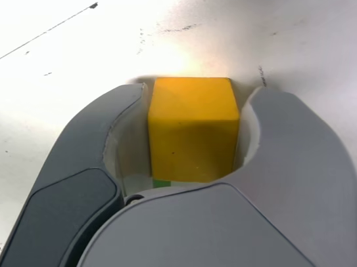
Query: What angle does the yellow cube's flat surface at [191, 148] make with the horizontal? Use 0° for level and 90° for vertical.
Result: 5 degrees.
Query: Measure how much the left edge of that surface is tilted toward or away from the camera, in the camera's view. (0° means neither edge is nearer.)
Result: Away by 1 degree.
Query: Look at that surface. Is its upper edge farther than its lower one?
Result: No.
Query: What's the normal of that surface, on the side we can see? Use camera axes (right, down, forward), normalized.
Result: [-0.05, 0.55, -0.83]
